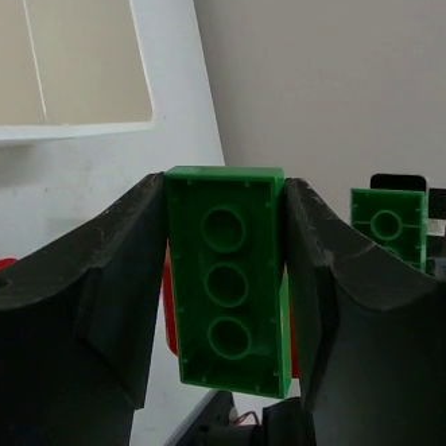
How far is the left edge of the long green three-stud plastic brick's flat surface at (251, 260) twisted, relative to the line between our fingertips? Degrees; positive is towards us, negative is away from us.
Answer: -12
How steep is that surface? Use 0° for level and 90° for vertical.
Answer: 88 degrees
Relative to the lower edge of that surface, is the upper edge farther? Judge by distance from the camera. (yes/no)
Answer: no
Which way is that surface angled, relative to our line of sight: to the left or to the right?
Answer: to the left
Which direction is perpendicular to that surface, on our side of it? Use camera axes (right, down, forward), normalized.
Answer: (-0.26, 0.29, -0.92)
